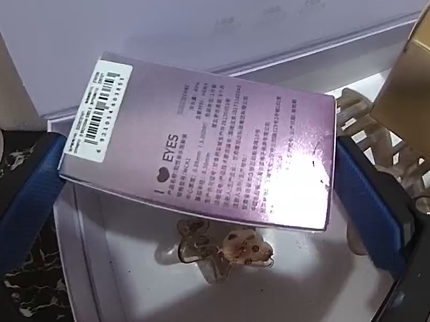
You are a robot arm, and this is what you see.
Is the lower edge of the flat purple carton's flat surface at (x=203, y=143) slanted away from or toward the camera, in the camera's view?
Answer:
toward
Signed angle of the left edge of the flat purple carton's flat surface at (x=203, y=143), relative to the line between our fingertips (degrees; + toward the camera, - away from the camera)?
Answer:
0
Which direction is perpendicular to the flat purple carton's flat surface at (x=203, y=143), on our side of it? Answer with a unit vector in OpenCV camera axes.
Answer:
[0.07, -0.27, -0.96]
